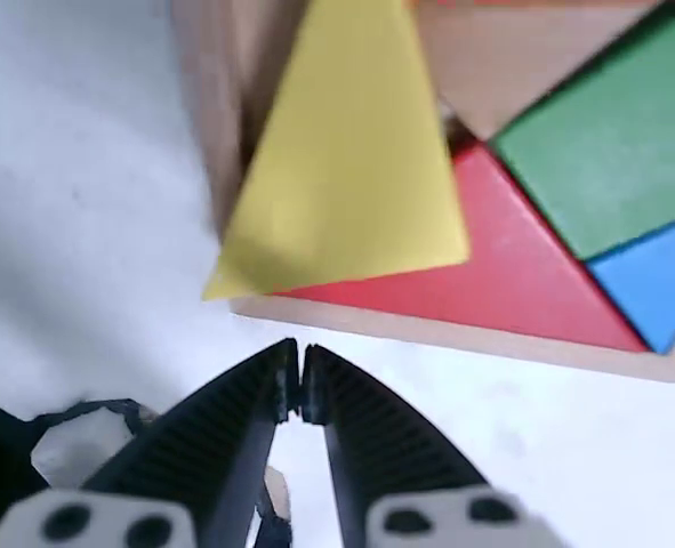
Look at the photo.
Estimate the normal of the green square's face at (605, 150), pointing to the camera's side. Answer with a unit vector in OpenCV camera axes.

x=-0.23, y=0.63, z=-0.74

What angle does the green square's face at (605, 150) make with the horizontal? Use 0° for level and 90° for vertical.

1 degree.

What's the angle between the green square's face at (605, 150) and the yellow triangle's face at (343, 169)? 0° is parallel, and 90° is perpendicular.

3 degrees.

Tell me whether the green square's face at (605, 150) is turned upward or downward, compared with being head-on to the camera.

Down.

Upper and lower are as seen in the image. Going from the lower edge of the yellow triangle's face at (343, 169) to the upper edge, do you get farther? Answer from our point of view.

Nope.

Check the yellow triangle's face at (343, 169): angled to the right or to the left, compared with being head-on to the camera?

Left.

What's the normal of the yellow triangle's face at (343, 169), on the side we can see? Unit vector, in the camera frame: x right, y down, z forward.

x=-0.27, y=0.61, z=-0.75

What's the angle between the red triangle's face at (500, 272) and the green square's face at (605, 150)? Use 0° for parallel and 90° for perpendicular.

1 degree.

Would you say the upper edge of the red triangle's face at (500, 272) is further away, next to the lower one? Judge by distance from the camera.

Nope.

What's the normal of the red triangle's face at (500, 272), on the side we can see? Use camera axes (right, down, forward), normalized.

x=-0.24, y=0.63, z=-0.74

